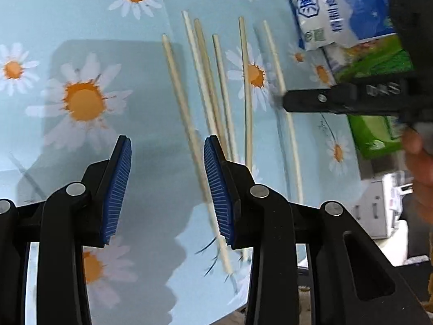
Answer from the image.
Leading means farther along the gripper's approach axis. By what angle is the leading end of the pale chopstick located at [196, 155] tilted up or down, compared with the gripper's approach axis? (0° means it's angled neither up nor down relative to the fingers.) 58 degrees up
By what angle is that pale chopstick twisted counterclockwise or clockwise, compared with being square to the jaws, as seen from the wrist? 17 degrees counterclockwise
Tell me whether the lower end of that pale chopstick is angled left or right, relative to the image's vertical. Right
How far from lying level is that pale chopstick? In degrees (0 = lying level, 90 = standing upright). 0 degrees
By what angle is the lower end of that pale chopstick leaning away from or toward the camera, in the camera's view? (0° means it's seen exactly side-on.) 2 degrees away from the camera
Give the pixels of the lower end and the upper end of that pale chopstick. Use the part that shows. [229, 275] and [163, 34]
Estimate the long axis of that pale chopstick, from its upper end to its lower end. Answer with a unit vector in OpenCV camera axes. [0.27, 0.96, 0.08]
